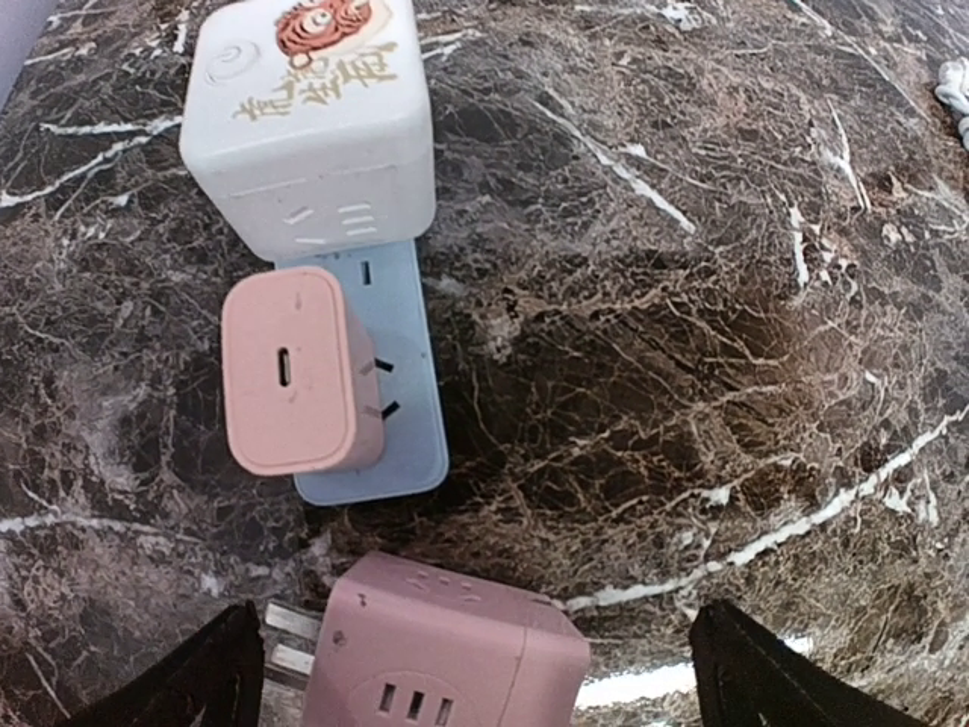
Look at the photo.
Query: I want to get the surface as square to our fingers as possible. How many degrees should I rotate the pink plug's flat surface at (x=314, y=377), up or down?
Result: Turn it 35 deg down.
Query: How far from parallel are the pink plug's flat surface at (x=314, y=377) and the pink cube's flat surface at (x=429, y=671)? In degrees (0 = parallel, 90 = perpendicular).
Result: 3 deg.
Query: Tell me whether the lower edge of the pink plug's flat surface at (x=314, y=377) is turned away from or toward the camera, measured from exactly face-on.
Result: Toward.
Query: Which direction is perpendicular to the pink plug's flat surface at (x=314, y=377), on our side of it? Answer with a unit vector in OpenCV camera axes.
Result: [0.06, -0.20, -0.98]
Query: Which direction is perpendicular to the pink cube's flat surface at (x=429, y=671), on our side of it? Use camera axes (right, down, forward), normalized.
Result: [0.07, -0.24, -0.97]
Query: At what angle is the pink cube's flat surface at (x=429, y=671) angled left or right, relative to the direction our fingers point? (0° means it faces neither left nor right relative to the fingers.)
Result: 5 deg right.
